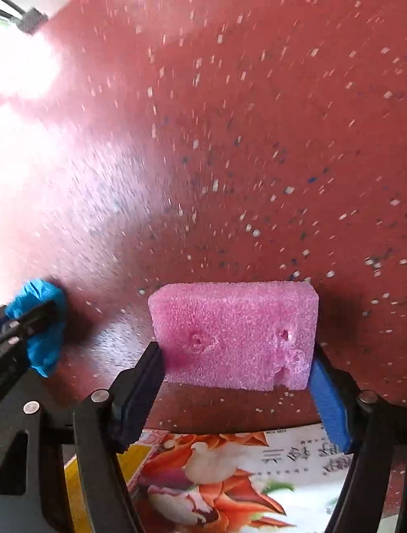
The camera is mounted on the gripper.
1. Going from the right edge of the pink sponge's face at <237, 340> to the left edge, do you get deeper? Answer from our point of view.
Yes.
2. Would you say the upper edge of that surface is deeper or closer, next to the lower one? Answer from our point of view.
Closer.
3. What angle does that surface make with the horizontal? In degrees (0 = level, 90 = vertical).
3 deg.
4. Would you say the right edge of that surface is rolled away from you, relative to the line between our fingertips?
No.
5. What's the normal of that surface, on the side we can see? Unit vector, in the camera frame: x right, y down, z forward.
(-0.27, 0.15, -0.95)
